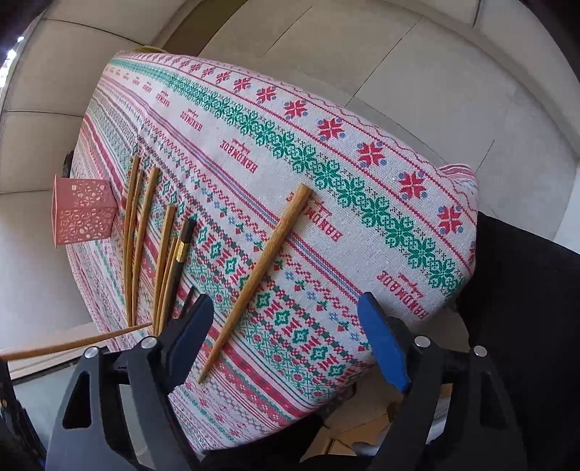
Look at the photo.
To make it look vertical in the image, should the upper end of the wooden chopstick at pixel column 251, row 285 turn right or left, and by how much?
turn it left by 29°
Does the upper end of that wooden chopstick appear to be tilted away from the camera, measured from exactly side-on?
no
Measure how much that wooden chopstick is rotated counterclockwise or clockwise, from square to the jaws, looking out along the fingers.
clockwise by 28°
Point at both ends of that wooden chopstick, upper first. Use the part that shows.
column 306, row 186 and column 198, row 382
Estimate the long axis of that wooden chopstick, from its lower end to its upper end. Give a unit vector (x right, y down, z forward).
x=0.48, y=-0.82, z=-0.31
